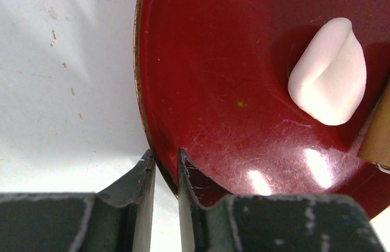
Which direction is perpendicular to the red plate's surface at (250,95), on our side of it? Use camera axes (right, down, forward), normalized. (0.40, 0.25, -0.88)
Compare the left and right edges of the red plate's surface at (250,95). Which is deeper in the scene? The right edge
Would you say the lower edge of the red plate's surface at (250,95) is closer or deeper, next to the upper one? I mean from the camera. Deeper
